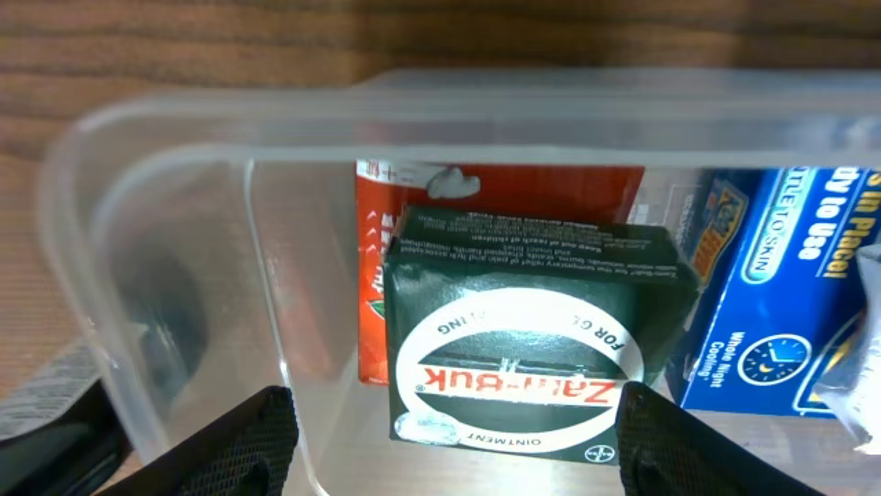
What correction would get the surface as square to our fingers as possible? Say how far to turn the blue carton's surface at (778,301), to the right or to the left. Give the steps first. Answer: Normal (right, down, forward): x=-0.12, y=0.48, z=-0.87
Fingers: x=0.01, y=-0.44, z=0.90
Result: Turn it 6 degrees to the right.
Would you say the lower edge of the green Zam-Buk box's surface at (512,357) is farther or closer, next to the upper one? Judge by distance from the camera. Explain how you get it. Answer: Normal (right, down, forward): x=-0.08, y=0.43, z=-0.90
Result: Farther.
